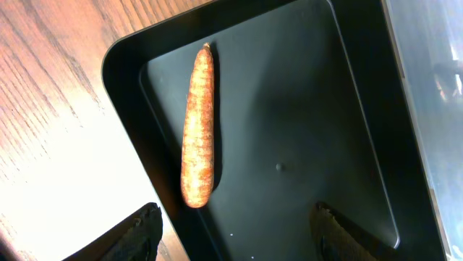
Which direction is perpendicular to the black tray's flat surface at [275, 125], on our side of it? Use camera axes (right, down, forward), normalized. x=0.02, y=0.17, z=-0.99
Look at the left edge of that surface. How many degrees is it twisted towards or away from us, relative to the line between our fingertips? 2 deg towards
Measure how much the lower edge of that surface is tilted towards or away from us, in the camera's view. 9 deg away
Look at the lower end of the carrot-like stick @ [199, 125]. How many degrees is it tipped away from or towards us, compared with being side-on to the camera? 3 deg away
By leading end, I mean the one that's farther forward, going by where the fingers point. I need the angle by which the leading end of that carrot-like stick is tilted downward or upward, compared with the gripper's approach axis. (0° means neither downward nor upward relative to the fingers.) 68 deg up
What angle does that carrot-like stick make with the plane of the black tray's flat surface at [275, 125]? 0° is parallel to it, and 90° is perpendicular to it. 6 deg
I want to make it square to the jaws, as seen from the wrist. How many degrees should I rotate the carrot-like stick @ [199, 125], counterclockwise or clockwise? turn it 3 deg CCW
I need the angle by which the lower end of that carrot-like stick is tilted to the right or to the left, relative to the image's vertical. 3 deg left
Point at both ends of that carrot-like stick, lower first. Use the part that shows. [195, 207] and [203, 42]
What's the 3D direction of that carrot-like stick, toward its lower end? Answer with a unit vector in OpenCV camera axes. x=-0.06, y=1.00, z=0.06
